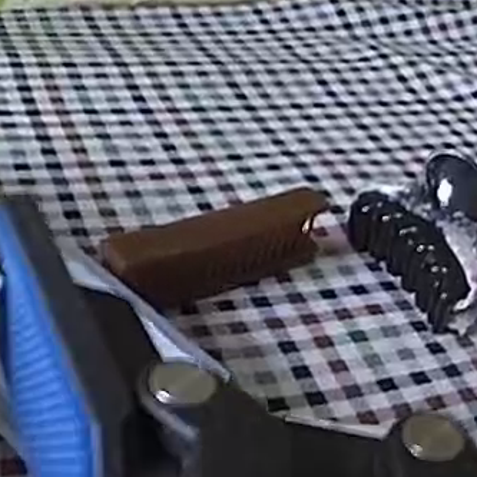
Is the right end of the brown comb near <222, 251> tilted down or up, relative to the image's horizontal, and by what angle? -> Up by 15 degrees.
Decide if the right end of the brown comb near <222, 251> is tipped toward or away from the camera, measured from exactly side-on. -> Away from the camera.
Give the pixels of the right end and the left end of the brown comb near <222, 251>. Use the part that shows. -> <342, 215> and <99, 282>
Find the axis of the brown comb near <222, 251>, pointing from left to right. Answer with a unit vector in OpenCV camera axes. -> x=0.74, y=-0.18, z=0.65
